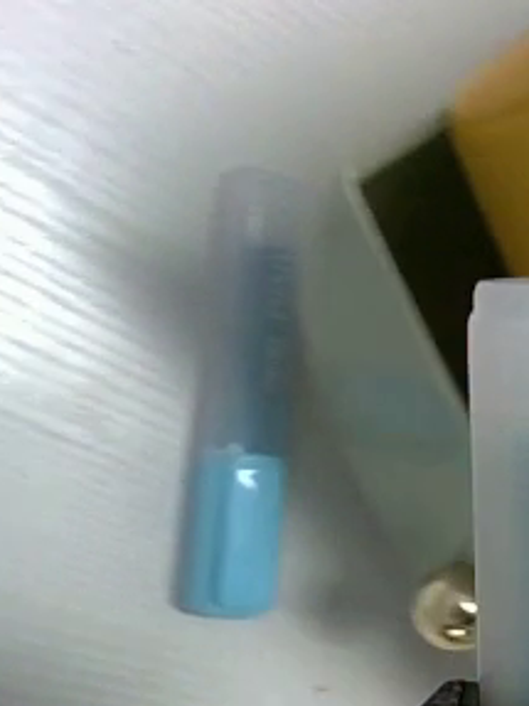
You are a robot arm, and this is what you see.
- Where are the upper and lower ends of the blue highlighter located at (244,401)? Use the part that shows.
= (265,171) and (226,617)
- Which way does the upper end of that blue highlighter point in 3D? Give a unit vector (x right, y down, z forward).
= (0.12, -0.98, 0.16)
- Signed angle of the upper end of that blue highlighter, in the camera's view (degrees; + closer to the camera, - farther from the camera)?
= -7
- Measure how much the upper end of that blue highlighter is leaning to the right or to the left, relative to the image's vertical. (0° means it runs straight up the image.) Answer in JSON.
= {"direction": "right", "degrees": 5}
